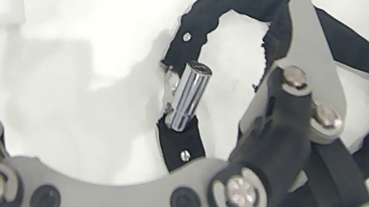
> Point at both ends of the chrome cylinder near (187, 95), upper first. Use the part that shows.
(200, 63) and (173, 130)
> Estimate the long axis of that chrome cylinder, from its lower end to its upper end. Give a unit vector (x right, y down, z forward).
x=0.36, y=-0.82, z=-0.44
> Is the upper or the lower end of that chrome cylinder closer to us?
The upper end.
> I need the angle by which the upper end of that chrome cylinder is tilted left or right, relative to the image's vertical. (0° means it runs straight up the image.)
22° right.
